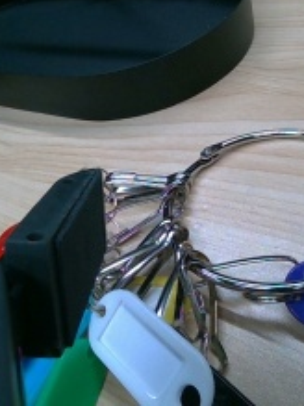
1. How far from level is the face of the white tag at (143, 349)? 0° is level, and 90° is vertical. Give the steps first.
Normal (right, down, forward): [-0.45, -0.43, -0.78]
Up: [-0.29, -0.62, -0.73]
Result: 15 deg.
